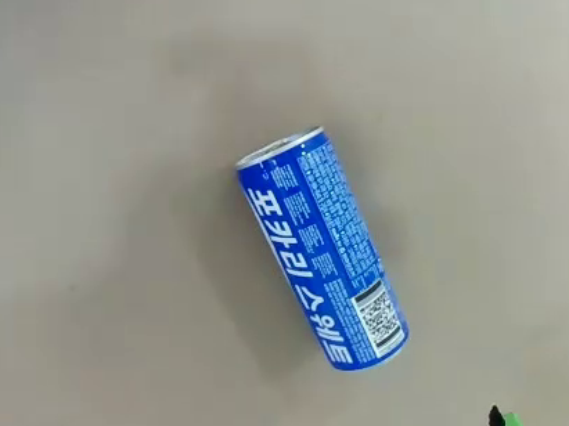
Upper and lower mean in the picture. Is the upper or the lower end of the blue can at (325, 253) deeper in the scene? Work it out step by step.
Ends: upper (271, 143); lower (378, 364)
Axis, lower to upper (right, down, forward): x=-0.44, y=-0.88, z=-0.19
Result: The lower end
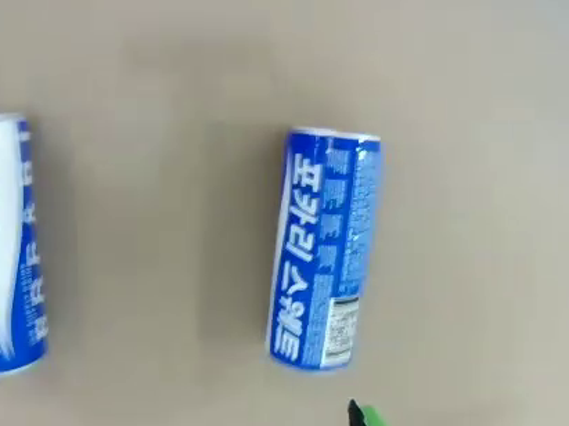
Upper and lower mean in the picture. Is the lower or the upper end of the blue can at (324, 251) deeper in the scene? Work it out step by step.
Ends: upper (335, 130); lower (308, 370)
Axis, lower to upper (right, down, forward): x=0.08, y=-0.98, z=-0.16
Result: The lower end
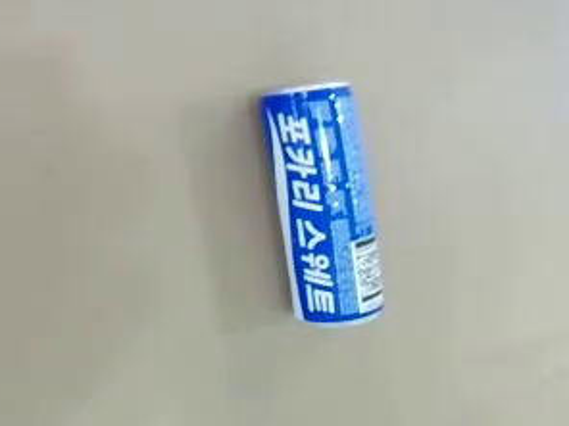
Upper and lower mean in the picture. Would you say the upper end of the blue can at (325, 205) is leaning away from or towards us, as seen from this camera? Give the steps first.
Ends: upper (306, 85); lower (338, 325)
Axis, lower to upper (right, down, forward): x=-0.13, y=-0.98, z=-0.16
Result: Towards us
